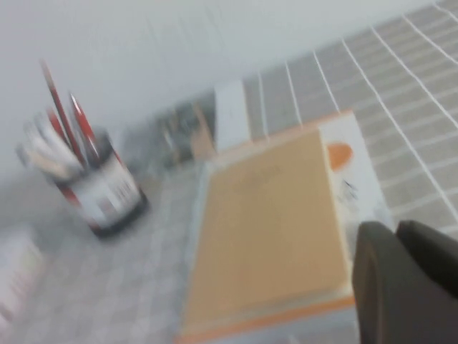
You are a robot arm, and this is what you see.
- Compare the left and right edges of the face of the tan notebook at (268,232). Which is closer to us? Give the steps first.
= Normal (right, down, forward): [-0.46, -0.74, -0.49]
Result: The right edge.
